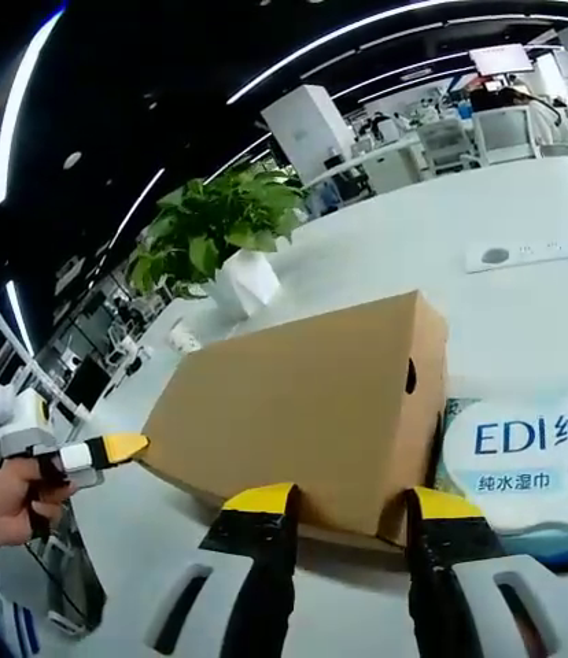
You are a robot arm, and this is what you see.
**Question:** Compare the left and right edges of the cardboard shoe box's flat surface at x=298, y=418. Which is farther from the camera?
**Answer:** The left edge

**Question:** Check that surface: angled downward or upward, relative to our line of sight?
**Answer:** Upward

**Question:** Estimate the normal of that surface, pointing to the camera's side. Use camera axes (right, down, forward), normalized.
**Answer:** x=-0.59, y=-0.64, z=-0.50

